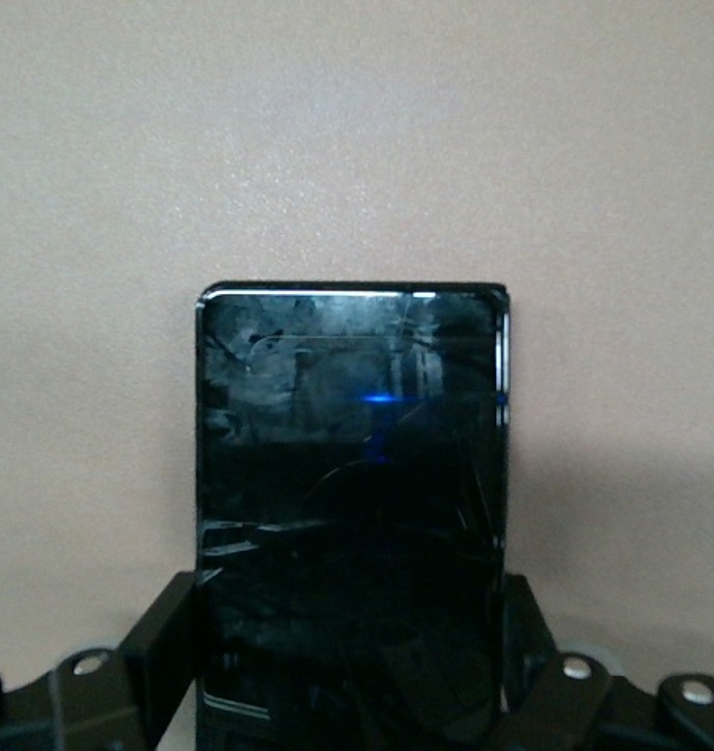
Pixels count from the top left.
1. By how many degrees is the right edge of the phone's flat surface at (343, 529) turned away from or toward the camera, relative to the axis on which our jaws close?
toward by 4 degrees
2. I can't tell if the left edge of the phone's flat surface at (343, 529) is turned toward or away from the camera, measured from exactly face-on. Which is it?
away
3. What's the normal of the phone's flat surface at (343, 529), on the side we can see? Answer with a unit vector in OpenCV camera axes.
[-0.13, 0.01, -0.99]
